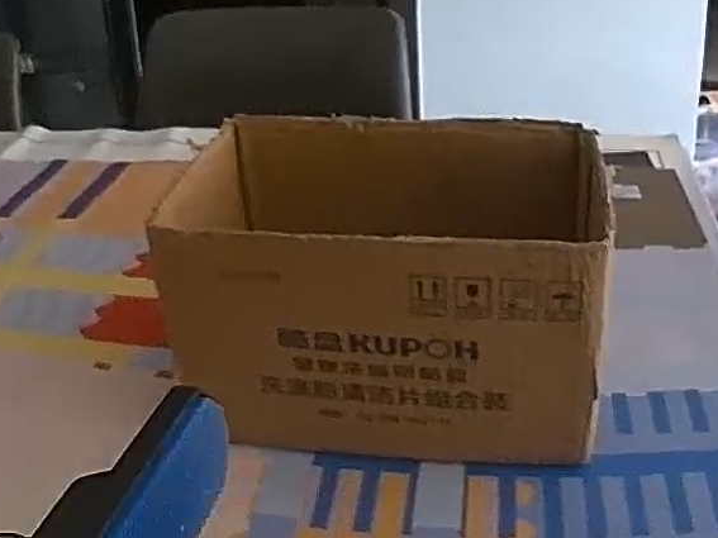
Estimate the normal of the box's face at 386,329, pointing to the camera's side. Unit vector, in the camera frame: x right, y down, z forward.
x=-0.20, y=0.56, z=-0.81
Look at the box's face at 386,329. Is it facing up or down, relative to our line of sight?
Down.
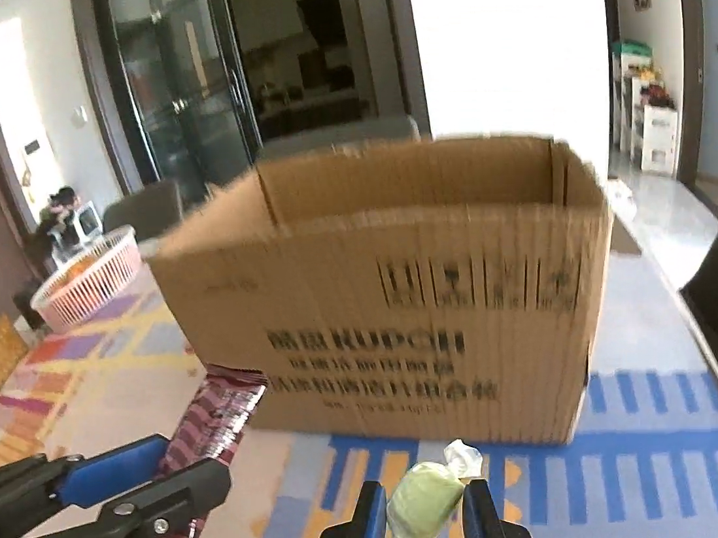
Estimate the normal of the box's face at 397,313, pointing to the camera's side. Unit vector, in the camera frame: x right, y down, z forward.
x=-0.28, y=0.54, z=-0.80
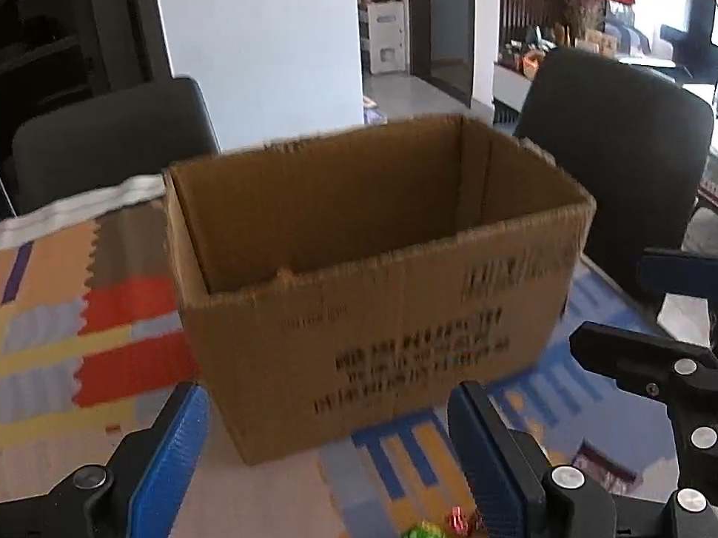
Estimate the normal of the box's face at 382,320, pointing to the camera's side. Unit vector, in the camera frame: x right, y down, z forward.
x=0.34, y=0.61, z=-0.72
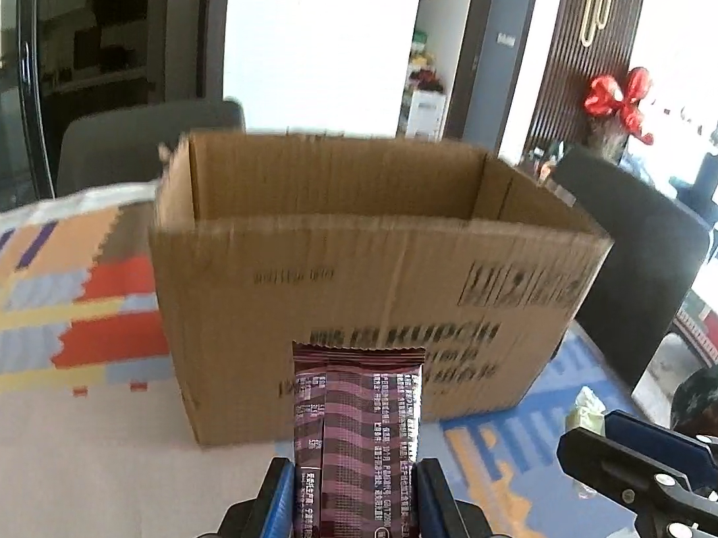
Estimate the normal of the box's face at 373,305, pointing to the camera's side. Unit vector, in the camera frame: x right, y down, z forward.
x=0.22, y=0.56, z=-0.80
